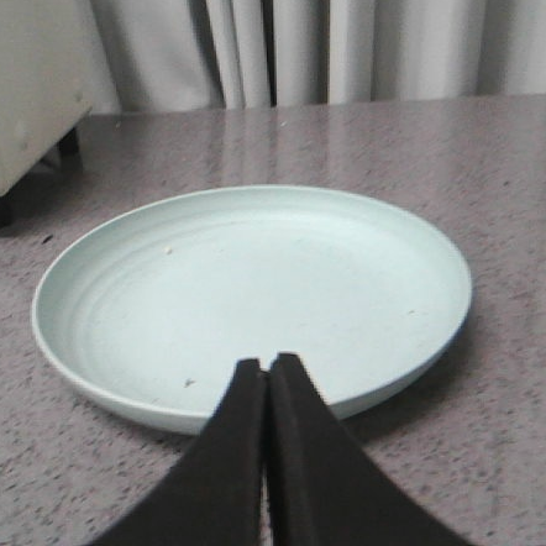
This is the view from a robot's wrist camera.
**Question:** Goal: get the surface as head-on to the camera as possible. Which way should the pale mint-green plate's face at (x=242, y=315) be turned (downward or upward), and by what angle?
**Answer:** Turn it 55° downward

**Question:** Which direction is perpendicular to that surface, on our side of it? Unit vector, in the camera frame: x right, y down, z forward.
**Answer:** x=-0.03, y=-0.85, z=-0.52

